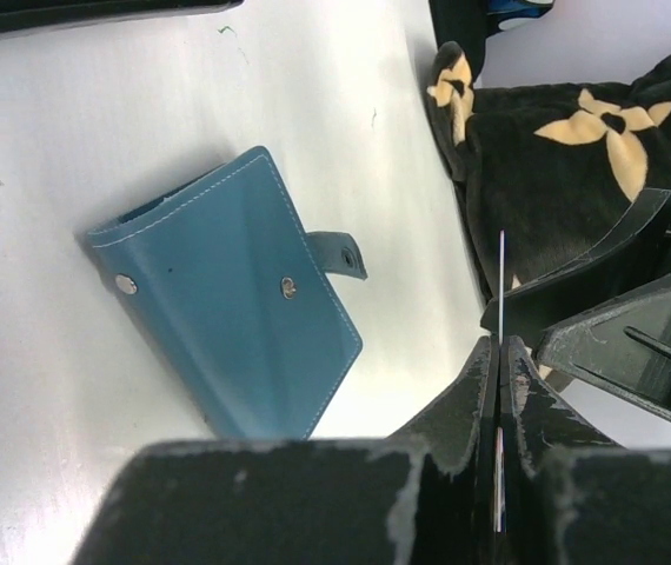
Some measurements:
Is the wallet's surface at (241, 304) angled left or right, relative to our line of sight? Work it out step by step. Normal (right, down, forward): (0.83, -0.11, -0.55)
Result: Right
